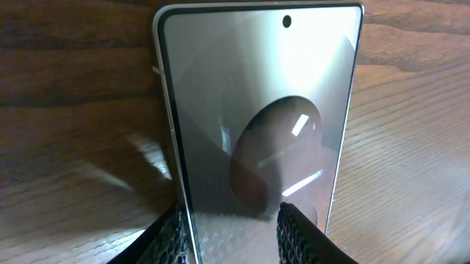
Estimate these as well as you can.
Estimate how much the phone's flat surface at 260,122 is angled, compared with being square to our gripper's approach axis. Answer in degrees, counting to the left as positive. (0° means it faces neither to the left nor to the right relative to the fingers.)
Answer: -27
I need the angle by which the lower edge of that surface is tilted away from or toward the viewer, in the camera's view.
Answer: Away from the viewer by 22 degrees
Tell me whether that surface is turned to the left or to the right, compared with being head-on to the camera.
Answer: To the right
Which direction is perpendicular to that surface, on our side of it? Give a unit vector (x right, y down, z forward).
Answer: [0.45, 0.35, -0.82]
